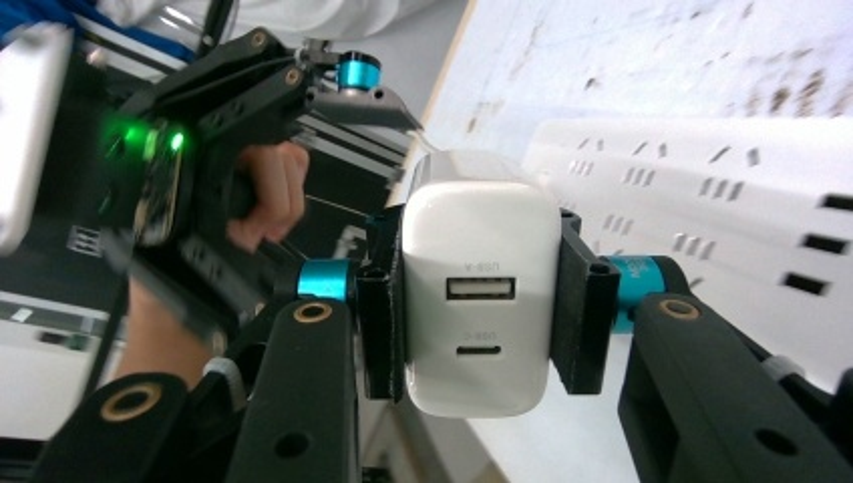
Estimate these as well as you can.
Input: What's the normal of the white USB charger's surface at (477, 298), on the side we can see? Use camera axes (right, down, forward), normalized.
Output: [0.01, 0.26, -0.96]
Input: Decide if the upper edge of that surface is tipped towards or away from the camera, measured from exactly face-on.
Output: towards
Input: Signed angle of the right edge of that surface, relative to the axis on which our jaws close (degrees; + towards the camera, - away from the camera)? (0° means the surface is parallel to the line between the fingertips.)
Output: 0
